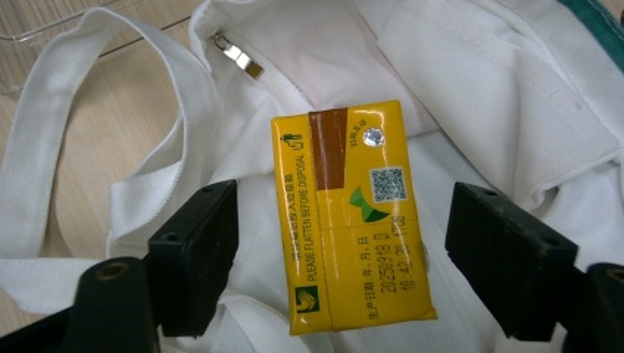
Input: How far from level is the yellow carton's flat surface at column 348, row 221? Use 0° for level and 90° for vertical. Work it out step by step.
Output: Normal (right, down, forward): (-0.05, -0.20, -0.98)
Up: (0.04, -0.22, -0.97)
Result: 5 degrees
